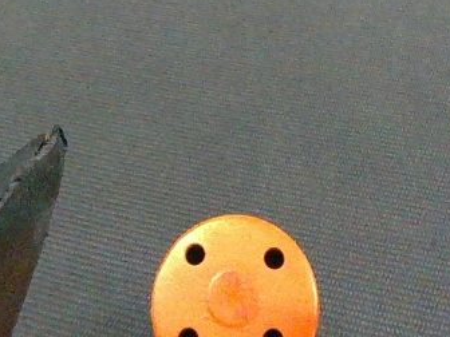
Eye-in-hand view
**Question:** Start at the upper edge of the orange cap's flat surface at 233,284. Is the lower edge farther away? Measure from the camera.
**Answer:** no

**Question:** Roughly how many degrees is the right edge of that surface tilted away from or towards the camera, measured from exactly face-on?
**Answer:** 0 degrees

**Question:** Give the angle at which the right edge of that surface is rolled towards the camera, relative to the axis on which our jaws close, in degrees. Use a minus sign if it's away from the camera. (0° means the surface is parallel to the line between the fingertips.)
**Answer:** 2

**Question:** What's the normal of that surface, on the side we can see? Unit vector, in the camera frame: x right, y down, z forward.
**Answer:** (-0.02, -0.37, -0.93)

